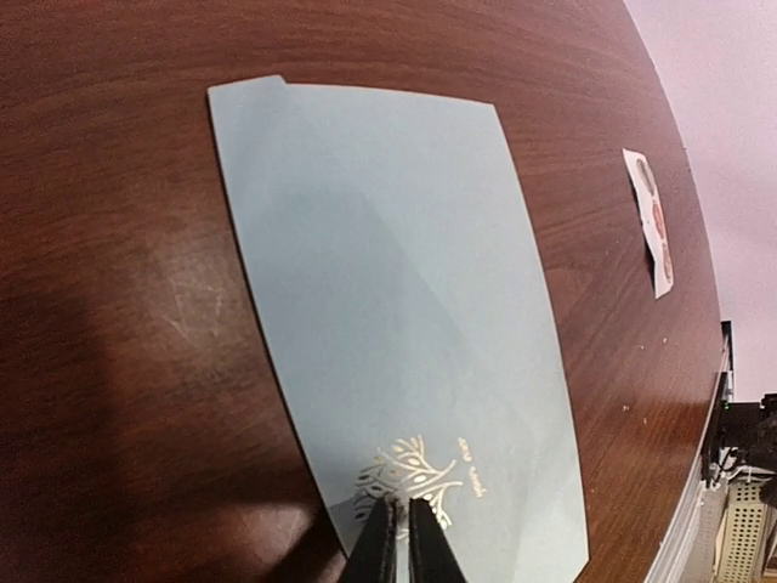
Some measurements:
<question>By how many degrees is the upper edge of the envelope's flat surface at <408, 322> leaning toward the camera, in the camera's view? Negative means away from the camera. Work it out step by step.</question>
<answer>Normal (right, down, forward): [0.60, -0.13, -0.79]
Result: -6</answer>
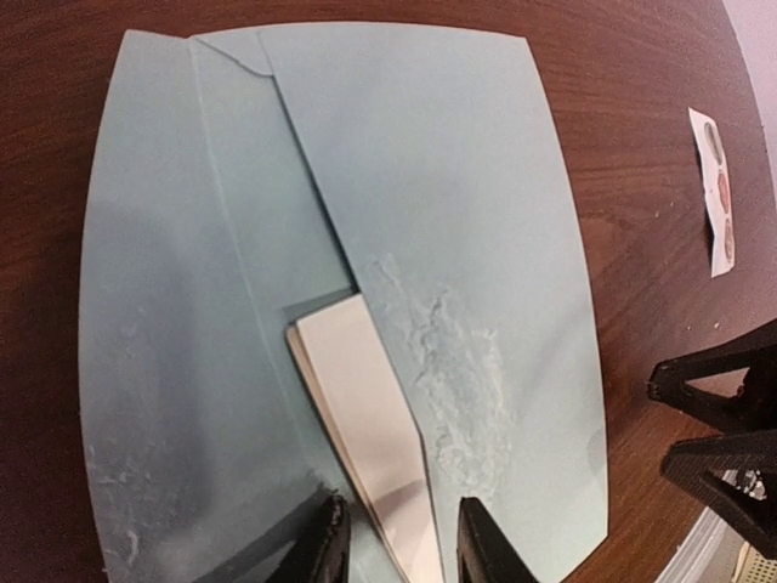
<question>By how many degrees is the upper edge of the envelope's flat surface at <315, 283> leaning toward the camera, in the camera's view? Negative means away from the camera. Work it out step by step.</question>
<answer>Normal (right, down, forward): [0.47, 0.02, -0.88]
Result: 0</answer>
